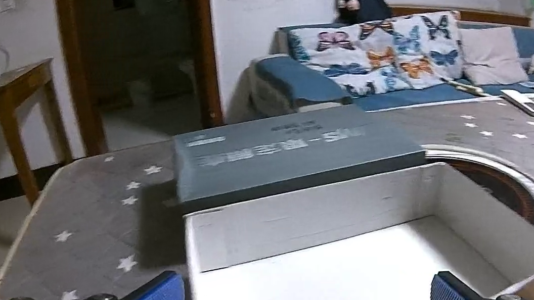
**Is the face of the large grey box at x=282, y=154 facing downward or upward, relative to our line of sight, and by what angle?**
66° up

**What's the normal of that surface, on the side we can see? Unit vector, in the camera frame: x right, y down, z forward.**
x=-0.09, y=-0.91, z=-0.39

